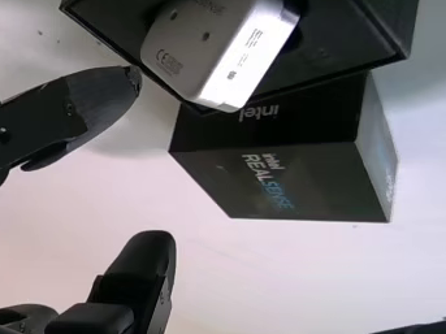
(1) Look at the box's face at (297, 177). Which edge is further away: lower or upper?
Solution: The lower edge
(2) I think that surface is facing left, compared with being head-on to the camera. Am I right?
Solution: Yep
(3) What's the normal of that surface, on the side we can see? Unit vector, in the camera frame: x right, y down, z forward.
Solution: (-0.18, 0.88, -0.45)
